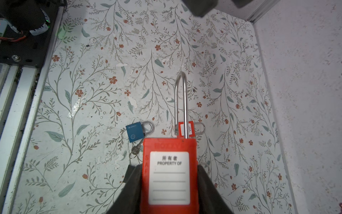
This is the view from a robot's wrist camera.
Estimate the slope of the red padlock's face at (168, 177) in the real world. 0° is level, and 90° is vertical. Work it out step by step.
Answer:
Normal (right, down, forward): x=0.04, y=-0.19, z=-0.98
Up: x=0.32, y=-0.22, z=-0.92
Result: 16°
